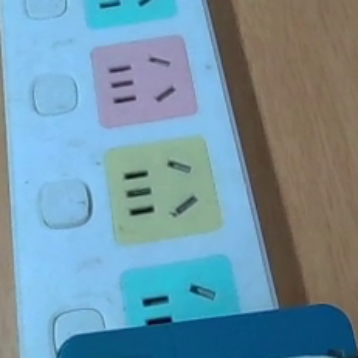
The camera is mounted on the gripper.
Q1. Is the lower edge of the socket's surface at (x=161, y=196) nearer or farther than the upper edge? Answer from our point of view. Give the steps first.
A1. Normal (right, down, forward): x=-0.01, y=-0.40, z=-0.91
Result: nearer

